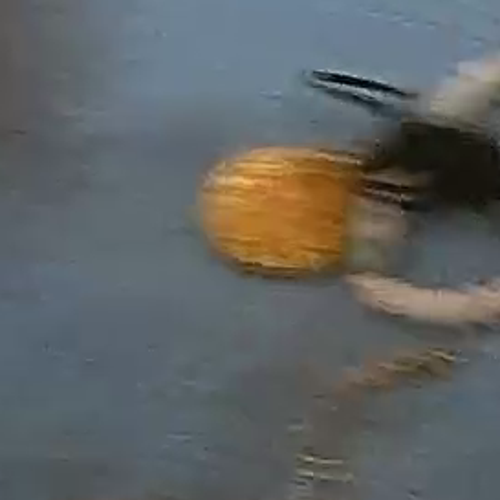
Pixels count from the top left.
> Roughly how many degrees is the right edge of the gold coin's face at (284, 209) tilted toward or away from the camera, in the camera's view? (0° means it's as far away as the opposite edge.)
toward the camera by 4°
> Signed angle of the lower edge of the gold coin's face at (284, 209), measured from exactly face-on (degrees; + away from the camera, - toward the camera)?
-33
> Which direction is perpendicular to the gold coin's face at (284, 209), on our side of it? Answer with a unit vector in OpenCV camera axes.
[-0.08, -0.52, -0.85]
